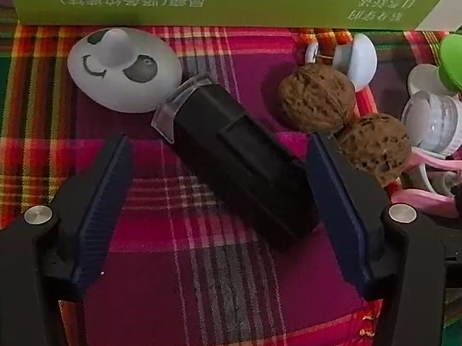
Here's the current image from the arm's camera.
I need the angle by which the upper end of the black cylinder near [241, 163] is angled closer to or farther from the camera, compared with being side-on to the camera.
1 degree closer to the camera.
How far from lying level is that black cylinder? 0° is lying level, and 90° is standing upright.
6 degrees.
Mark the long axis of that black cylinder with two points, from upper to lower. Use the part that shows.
[175, 89] and [309, 233]
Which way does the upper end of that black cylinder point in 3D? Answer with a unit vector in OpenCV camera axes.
x=-0.67, y=-0.74, z=-0.02
